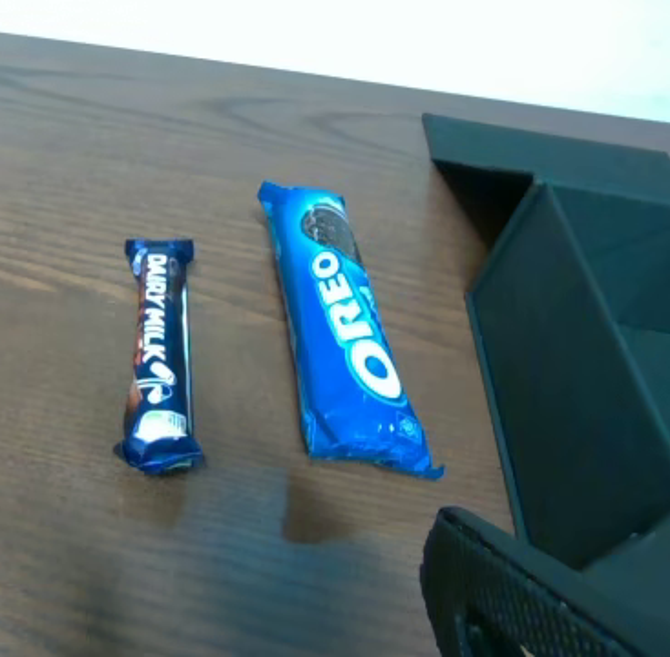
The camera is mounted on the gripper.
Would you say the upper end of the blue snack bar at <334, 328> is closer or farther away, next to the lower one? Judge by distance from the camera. Farther away.
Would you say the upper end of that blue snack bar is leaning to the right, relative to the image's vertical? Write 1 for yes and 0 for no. 0
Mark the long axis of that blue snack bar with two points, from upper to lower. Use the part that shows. <295, 172> and <374, 490>
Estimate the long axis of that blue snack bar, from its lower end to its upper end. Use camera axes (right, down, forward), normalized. (-0.19, -0.78, 0.60)
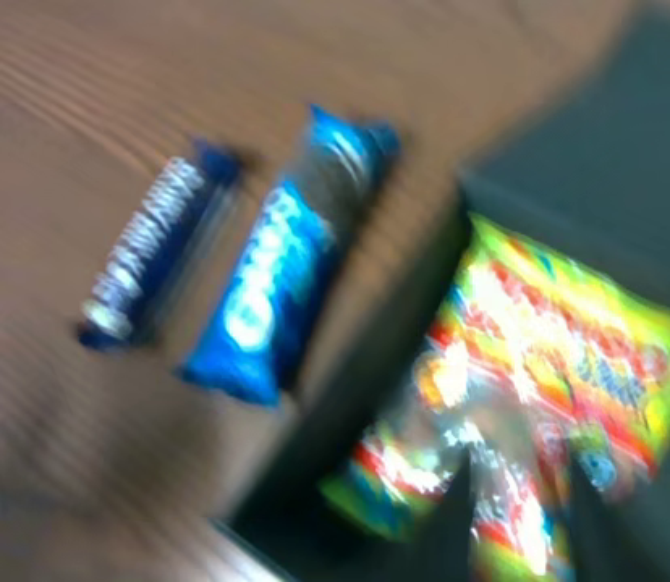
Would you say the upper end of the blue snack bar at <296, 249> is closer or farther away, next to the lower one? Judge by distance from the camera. Farther away.
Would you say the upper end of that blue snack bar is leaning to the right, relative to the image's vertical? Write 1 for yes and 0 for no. 1
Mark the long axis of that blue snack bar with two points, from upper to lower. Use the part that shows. <362, 111> and <227, 394>
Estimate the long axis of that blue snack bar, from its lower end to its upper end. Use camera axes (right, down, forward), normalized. (0.39, -0.91, 0.15)
